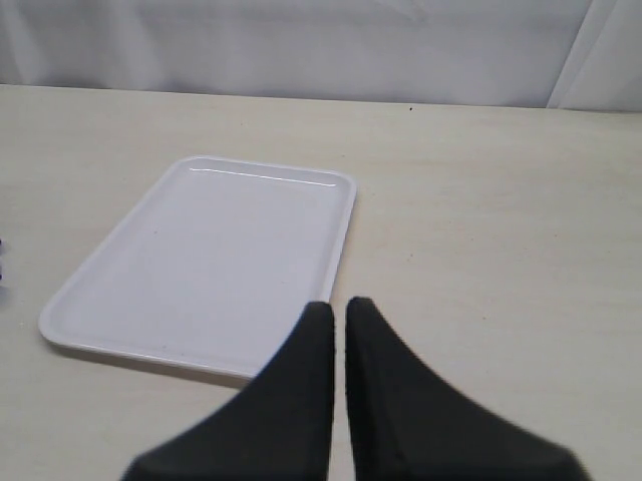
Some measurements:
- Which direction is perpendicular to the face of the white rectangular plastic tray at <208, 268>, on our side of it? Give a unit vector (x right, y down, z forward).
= x=0.05, y=-0.78, z=-0.63
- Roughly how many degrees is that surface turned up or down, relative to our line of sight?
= 48° up
